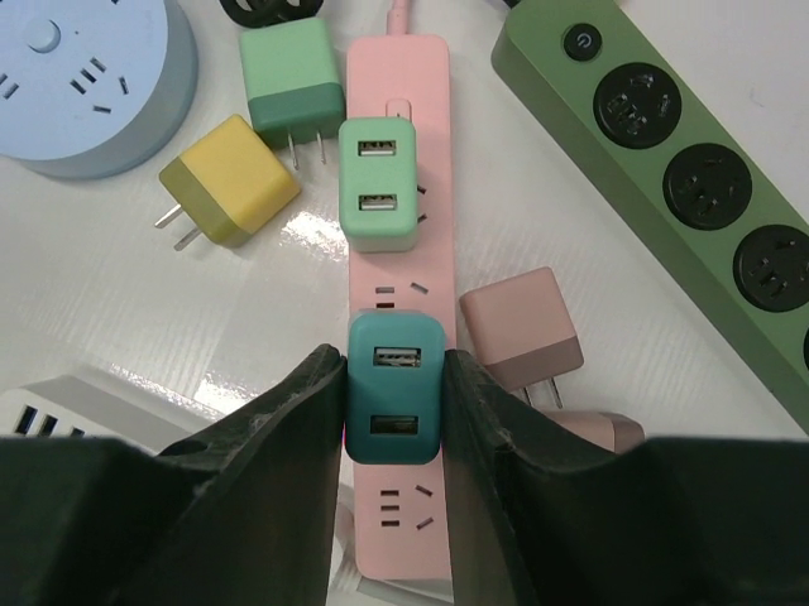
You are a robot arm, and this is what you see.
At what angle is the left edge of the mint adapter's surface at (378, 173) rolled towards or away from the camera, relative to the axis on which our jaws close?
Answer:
0°
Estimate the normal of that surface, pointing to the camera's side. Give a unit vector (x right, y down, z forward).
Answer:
x=0.01, y=-0.04, z=-1.00
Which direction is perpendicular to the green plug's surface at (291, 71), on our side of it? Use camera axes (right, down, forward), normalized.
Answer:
x=-0.01, y=-0.06, z=-1.00
